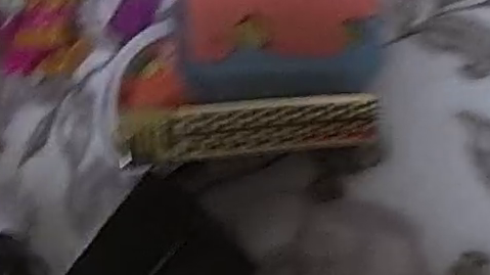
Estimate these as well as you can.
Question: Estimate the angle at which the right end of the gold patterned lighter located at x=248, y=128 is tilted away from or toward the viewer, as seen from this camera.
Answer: 14° away from the viewer

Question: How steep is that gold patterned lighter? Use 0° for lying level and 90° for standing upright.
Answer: 30°

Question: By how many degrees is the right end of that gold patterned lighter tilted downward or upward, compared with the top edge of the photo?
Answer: 4° upward

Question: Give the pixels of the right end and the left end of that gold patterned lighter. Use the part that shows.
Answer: x=379, y=120 and x=118, y=140

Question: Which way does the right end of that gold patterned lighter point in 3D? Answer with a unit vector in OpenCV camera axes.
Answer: x=0.97, y=-0.07, z=0.22

